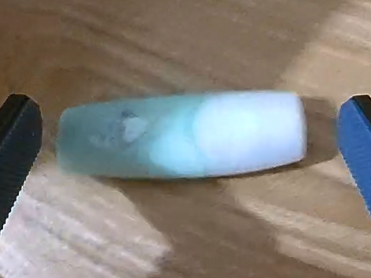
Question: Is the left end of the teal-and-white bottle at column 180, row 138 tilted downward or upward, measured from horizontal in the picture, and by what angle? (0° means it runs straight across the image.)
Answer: down by 4 deg

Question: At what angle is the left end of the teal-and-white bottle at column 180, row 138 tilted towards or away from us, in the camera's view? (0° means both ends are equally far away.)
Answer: away by 11 deg

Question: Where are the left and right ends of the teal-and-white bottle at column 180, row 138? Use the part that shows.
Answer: column 53, row 143 and column 307, row 124

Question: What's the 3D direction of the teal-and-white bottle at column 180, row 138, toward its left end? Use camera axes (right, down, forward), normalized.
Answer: [-0.98, 0.07, 0.16]

